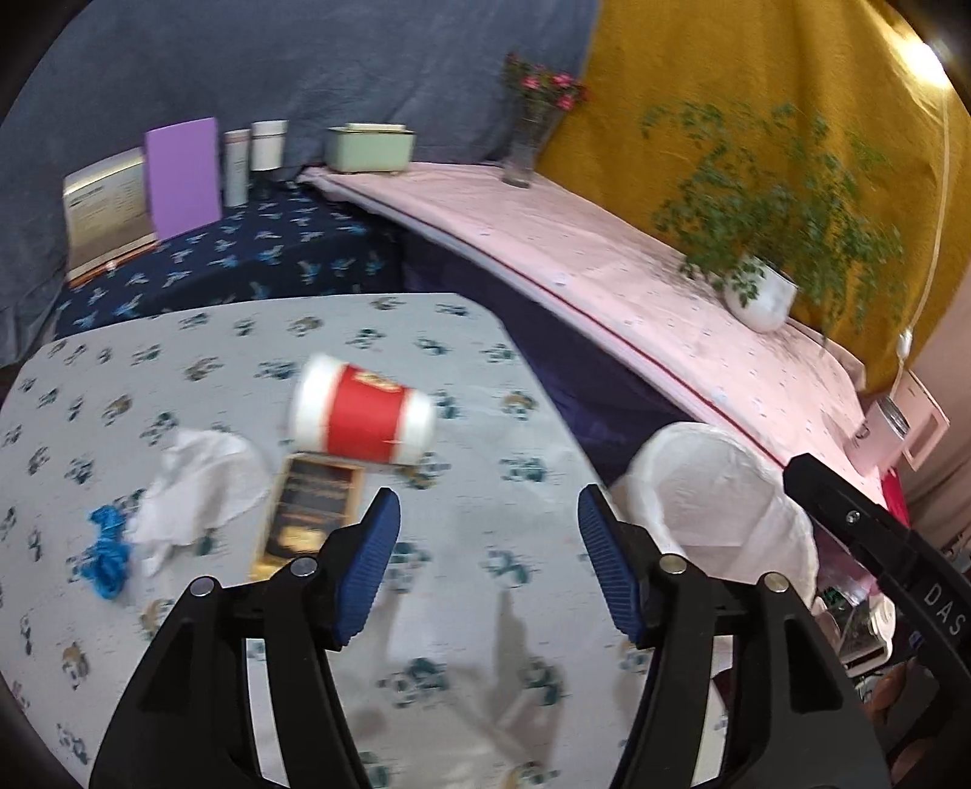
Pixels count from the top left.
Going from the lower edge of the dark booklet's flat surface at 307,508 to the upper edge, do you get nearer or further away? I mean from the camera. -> Further away
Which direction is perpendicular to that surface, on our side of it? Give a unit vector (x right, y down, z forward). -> x=0.23, y=-0.72, z=-0.65
